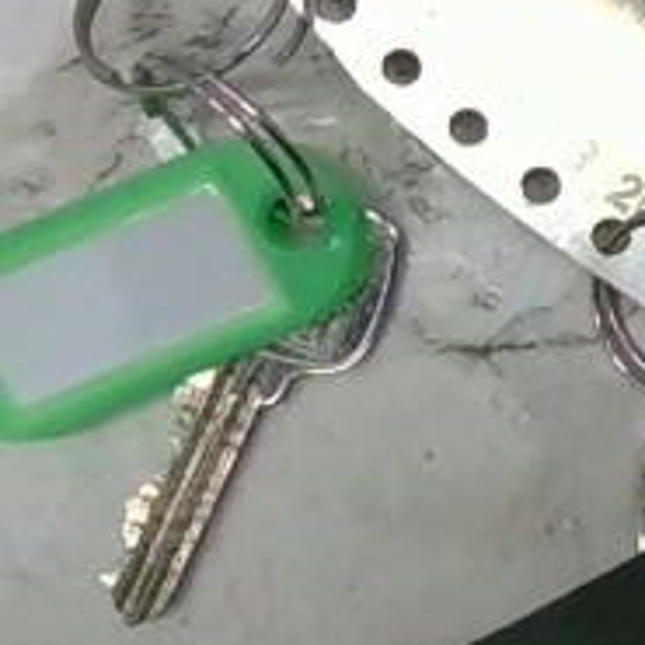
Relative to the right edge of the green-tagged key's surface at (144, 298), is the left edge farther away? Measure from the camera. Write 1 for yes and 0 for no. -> 1
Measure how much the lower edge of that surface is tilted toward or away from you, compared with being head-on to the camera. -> 5 degrees away
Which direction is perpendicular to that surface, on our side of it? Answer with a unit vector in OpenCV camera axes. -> (-0.36, 0.09, -0.93)
